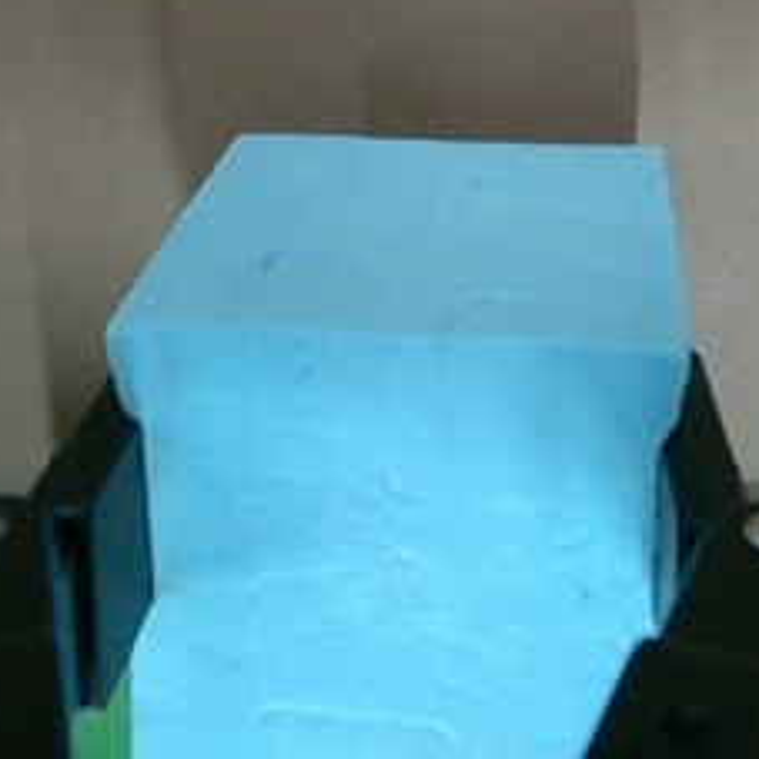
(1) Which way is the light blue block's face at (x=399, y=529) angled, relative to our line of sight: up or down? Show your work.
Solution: Normal (right, down, forward): [-0.13, 0.50, -0.86]
Result: down
